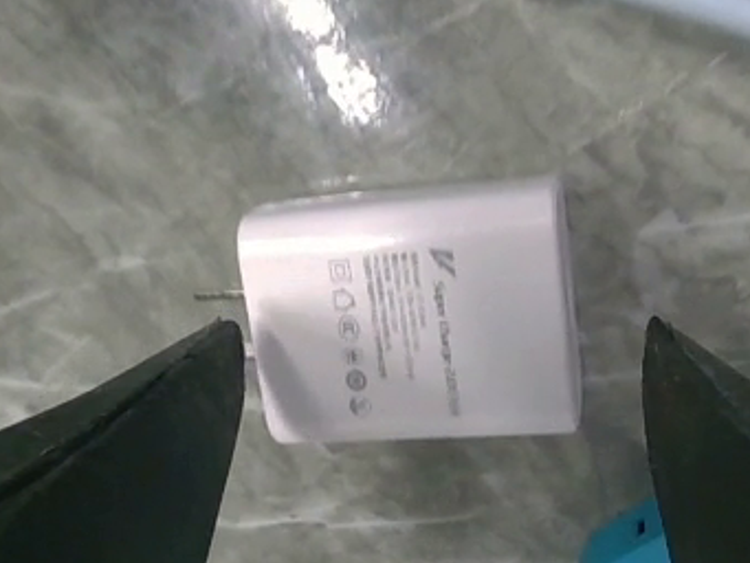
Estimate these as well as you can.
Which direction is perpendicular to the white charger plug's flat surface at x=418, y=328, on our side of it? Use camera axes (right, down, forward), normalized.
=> (-0.26, 0.24, -0.93)
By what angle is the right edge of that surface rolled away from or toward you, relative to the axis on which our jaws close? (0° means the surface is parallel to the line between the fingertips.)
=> 9° toward me.
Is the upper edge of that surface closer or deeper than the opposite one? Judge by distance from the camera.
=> Closer.
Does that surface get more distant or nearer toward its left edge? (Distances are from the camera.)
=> More distant.
